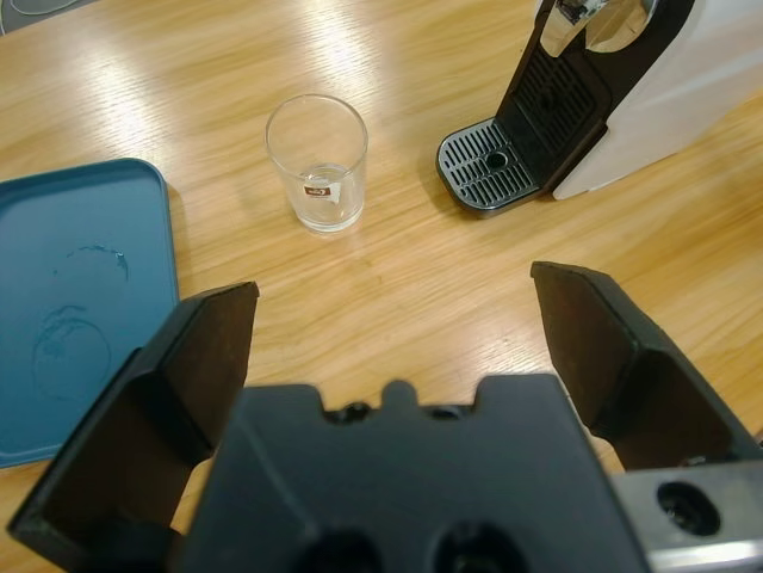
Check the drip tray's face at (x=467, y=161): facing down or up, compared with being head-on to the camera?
Up.

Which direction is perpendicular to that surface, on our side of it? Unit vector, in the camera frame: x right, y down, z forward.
x=0.06, y=-0.30, z=-0.95

